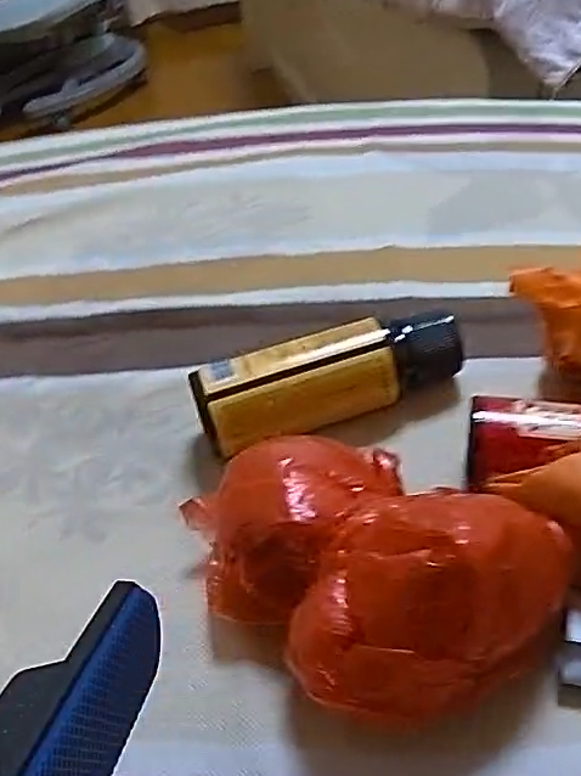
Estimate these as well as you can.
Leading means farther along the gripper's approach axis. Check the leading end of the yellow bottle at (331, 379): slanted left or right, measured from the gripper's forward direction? Right
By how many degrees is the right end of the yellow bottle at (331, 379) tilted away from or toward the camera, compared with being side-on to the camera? 13° away from the camera
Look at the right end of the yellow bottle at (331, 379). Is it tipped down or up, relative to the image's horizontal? Up
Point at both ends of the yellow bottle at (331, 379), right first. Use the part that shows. (465, 343) and (197, 415)
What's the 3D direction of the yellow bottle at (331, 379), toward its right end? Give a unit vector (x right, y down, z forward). [0.95, -0.25, 0.17]
